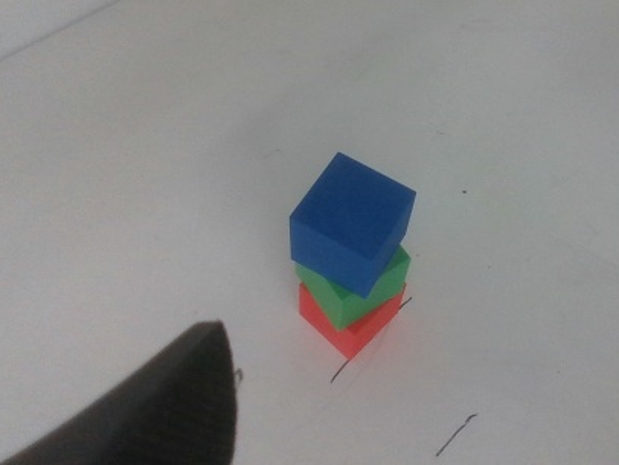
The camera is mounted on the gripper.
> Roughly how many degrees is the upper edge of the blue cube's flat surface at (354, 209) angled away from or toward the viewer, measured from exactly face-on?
28° away
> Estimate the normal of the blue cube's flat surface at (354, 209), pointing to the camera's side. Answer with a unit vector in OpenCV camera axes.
[0.00, -0.44, -0.90]
